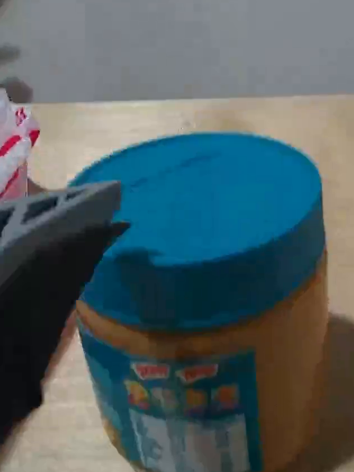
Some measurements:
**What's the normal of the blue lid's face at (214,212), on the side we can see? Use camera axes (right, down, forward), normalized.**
(-0.11, -0.82, -0.57)

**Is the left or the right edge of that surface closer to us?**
Right.

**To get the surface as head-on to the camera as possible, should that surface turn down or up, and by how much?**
Turn it 57° down.

